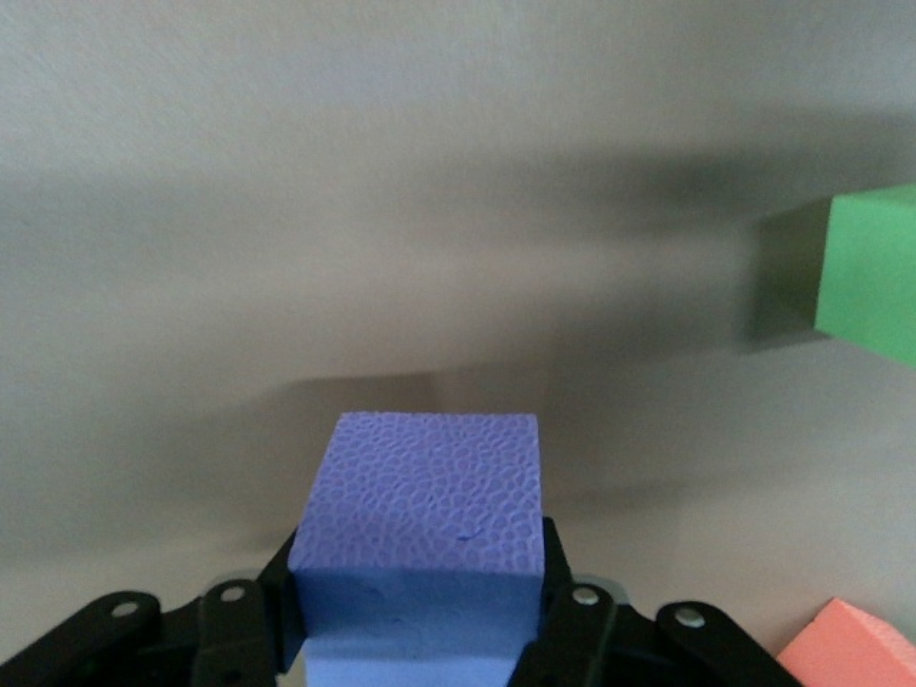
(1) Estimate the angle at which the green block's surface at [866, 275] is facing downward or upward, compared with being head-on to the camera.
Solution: 8 deg down.
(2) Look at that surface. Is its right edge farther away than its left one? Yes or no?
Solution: No.
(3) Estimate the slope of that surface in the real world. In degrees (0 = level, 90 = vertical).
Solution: 89 deg.
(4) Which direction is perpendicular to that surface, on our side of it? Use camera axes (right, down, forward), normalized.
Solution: [-0.98, 0.15, -0.15]
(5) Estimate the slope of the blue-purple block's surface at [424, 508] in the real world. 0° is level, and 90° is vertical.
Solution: 81 deg.
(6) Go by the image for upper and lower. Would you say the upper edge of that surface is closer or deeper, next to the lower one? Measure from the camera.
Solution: Deeper.
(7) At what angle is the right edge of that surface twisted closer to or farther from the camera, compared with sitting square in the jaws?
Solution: 2 deg closer.
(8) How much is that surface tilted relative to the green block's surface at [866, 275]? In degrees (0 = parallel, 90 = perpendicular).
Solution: 89 deg.
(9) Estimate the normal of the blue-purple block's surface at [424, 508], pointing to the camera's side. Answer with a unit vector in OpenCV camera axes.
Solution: [-0.06, -0.86, -0.51]
